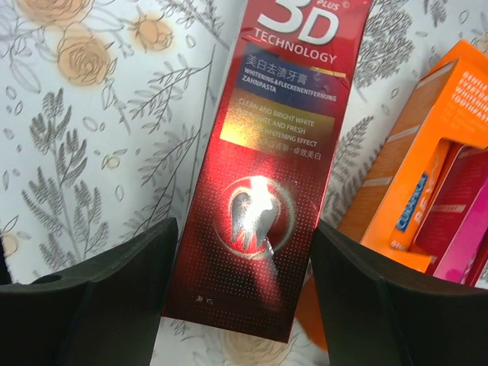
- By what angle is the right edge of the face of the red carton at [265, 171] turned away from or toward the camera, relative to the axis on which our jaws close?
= away from the camera by 5°
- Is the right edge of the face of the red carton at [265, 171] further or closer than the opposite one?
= further
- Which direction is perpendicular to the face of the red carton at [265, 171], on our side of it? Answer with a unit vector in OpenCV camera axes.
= (0.08, -0.09, -0.99)
